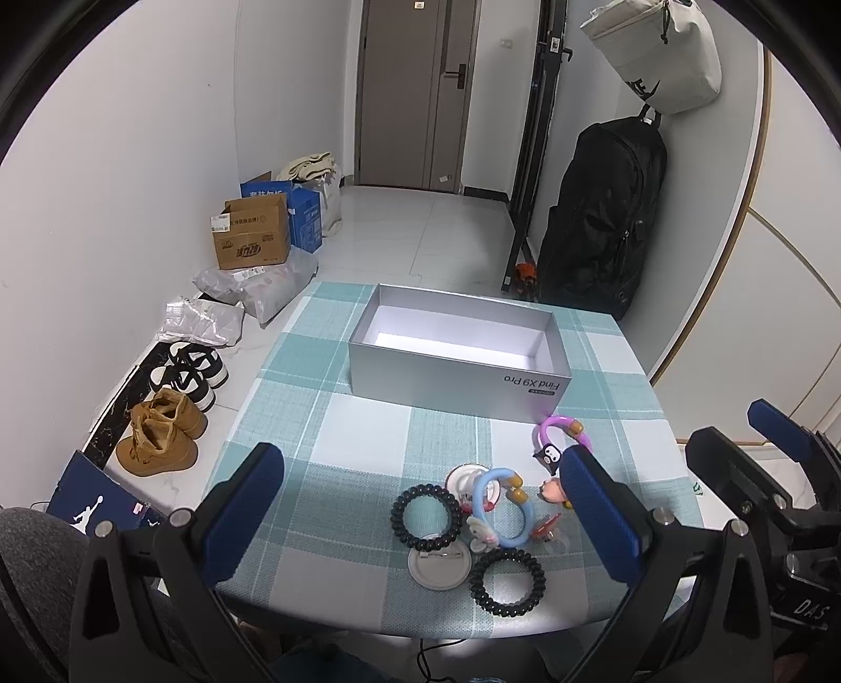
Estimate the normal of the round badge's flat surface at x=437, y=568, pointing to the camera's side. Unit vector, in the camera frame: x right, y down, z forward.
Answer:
x=0.07, y=-0.78, z=-0.62
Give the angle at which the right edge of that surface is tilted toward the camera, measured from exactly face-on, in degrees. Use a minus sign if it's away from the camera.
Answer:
-7
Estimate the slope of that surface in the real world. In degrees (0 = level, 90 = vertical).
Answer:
1 degree.
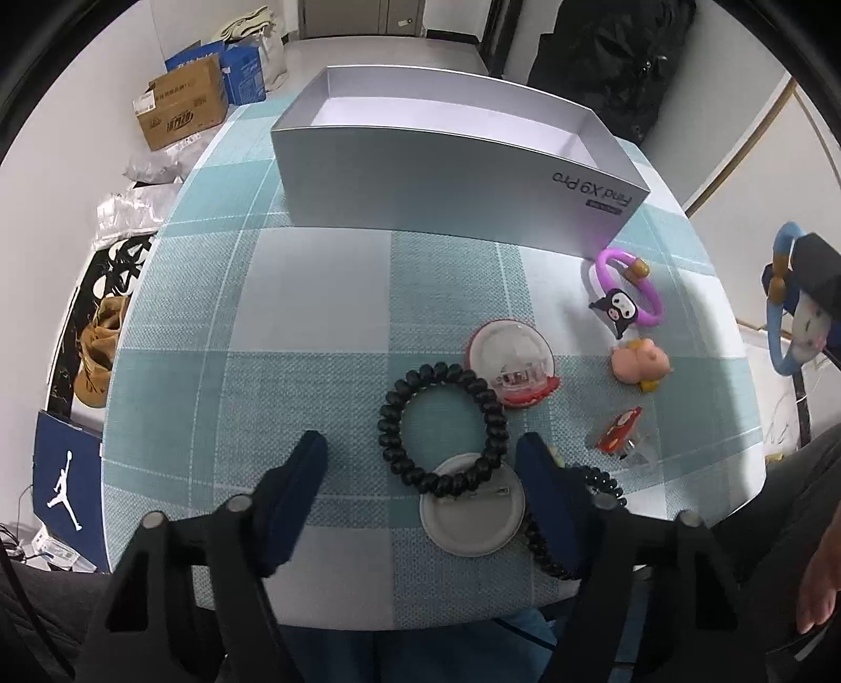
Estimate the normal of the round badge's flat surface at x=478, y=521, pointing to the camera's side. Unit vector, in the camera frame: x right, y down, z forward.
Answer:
x=0.10, y=-0.44, z=-0.89
